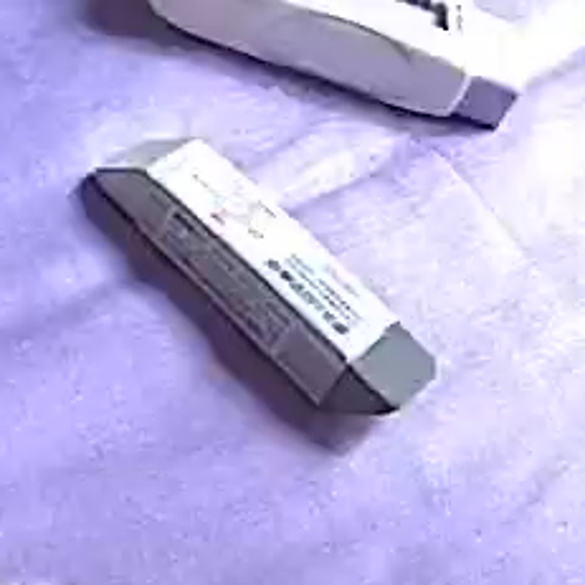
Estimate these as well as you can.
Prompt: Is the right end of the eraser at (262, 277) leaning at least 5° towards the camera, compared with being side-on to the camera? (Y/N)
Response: Y

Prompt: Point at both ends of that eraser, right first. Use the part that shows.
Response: (407, 412) and (112, 145)

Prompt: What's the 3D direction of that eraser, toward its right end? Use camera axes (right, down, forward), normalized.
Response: [0.75, 0.63, -0.23]

